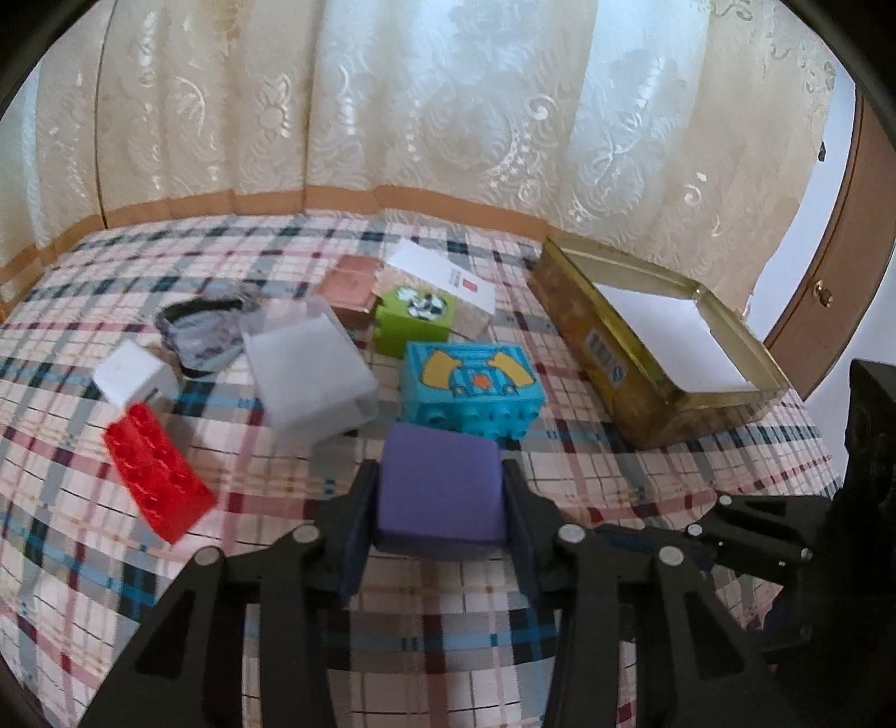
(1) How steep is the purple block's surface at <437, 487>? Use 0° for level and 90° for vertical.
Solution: 1 deg
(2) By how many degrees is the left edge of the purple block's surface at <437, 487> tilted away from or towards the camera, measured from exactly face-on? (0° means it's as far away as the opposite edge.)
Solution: Towards by 14 deg
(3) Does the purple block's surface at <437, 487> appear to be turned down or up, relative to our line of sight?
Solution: Up
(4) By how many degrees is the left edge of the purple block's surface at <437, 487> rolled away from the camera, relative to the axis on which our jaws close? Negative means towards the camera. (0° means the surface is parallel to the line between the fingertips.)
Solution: -11
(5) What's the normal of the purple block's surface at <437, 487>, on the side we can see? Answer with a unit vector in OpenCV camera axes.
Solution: (0.23, -0.72, -0.66)
